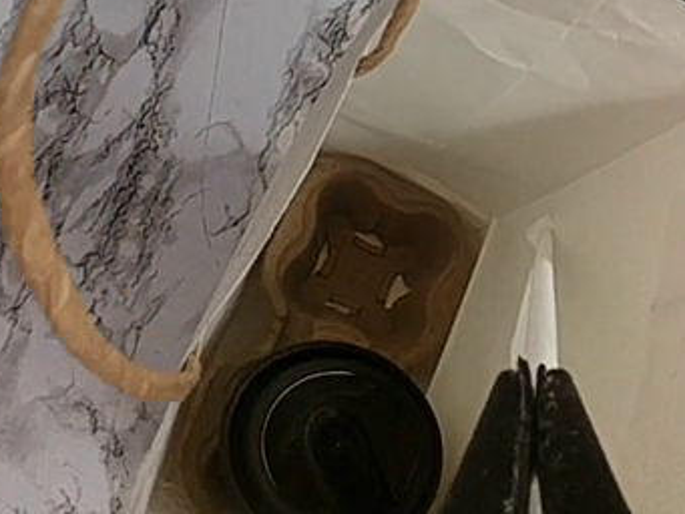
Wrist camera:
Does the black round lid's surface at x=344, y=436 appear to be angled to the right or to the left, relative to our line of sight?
right
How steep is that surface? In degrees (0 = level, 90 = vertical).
13°
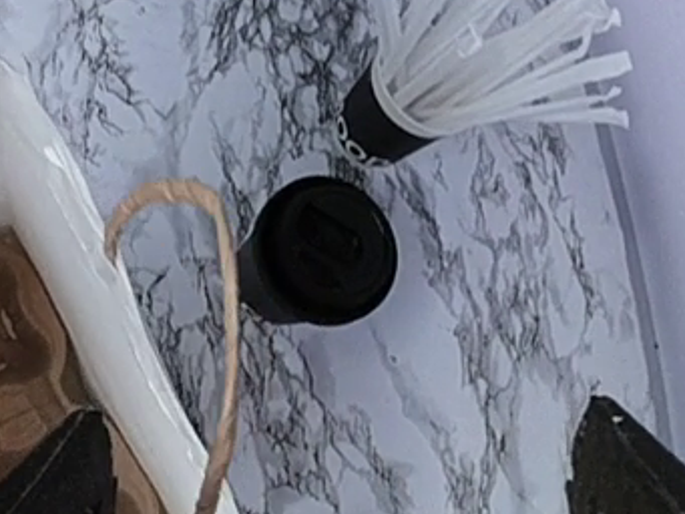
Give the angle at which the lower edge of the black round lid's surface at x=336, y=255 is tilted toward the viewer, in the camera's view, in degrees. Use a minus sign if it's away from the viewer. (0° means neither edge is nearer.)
12
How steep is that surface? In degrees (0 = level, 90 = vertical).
2°
